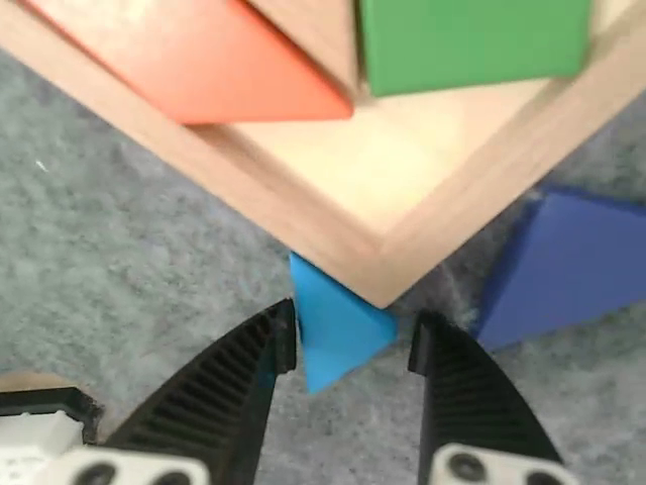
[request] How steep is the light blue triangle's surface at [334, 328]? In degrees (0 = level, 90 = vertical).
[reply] 3°
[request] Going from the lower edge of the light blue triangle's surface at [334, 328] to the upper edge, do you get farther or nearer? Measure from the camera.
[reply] nearer
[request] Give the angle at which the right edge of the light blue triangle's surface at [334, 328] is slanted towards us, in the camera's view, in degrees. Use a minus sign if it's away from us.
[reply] 10
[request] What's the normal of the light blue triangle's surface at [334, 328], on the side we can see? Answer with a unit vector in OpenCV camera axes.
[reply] x=-0.15, y=0.51, z=-0.85
